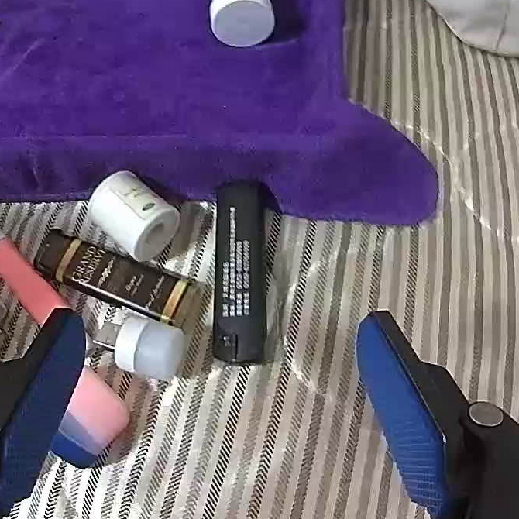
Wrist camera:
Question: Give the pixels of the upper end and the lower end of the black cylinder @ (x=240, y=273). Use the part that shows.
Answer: (x=238, y=182) and (x=241, y=365)

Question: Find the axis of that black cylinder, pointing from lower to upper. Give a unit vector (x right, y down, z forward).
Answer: [-0.03, -0.95, 0.31]

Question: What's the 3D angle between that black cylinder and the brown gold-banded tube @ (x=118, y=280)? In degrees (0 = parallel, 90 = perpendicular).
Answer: 69 deg.

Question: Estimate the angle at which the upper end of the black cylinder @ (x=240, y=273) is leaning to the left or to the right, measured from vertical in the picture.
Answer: 1 deg left.

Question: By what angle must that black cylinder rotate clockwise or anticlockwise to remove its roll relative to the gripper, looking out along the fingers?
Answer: 0 deg.

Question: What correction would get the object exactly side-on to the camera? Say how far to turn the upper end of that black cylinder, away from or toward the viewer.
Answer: Turn it 17 deg toward the viewer.

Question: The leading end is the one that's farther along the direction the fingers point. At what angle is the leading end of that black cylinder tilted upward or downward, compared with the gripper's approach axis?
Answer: 49 deg up.

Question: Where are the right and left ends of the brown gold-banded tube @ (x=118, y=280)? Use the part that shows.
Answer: (x=201, y=309) and (x=37, y=247)

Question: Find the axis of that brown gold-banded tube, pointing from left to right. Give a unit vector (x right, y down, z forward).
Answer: [0.94, 0.28, -0.18]

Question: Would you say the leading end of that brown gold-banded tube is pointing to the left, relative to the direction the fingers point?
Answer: Yes.

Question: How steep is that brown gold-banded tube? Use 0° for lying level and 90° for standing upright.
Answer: 1 deg.

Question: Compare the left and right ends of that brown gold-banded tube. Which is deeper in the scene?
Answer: Left.

